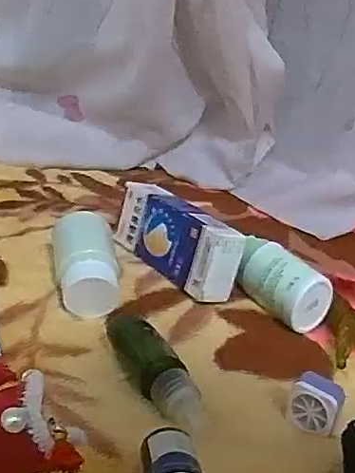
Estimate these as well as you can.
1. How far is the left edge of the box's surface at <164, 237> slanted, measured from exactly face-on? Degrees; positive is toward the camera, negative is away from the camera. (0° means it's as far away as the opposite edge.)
-48
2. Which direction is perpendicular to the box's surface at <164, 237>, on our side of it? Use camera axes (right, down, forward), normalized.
(-0.73, -0.07, -0.68)
